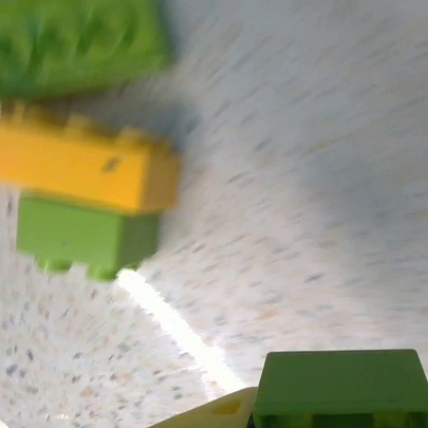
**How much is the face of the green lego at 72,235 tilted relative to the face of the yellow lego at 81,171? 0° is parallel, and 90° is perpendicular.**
2°

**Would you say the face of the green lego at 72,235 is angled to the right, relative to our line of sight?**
no

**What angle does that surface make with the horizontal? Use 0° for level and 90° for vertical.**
1°

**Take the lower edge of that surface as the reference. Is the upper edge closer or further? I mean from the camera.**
closer

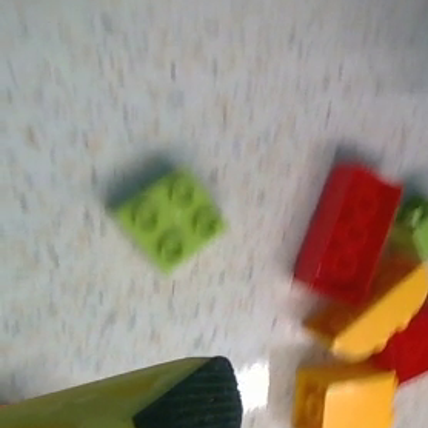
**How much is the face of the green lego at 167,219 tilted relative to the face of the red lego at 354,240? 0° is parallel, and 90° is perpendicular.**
4°

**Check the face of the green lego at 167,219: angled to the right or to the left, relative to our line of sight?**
right

